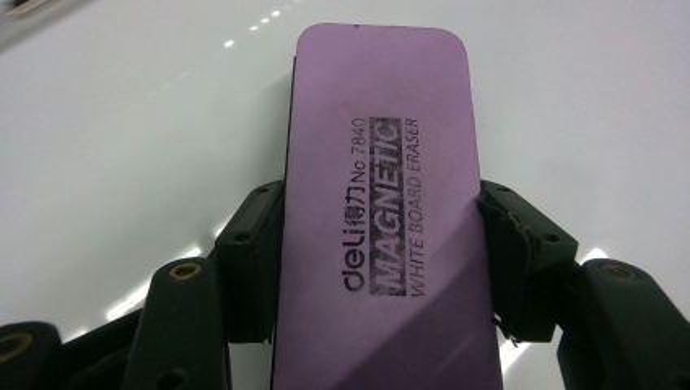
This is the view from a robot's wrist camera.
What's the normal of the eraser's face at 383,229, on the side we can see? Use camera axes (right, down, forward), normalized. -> [0.03, -0.30, -0.95]
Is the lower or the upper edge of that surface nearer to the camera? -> Lower.
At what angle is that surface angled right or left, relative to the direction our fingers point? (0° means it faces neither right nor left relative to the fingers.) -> Right by 2 degrees.
